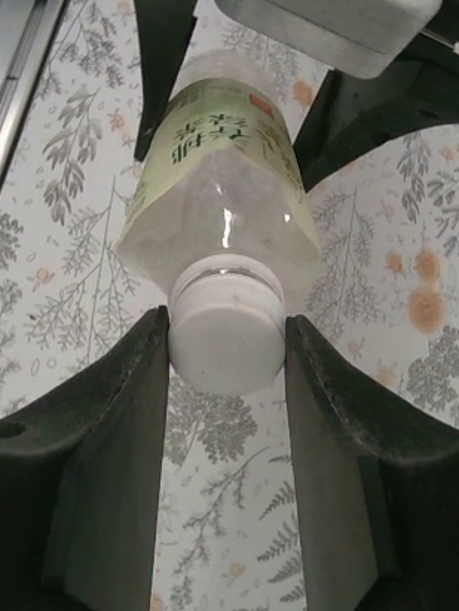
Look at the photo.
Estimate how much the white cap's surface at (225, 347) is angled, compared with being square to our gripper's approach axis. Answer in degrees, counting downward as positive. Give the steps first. Normal (right, down, forward): [-0.08, 0.52, -0.85]
Fingers: [0.01, -0.82, 0.58]
Result: -24
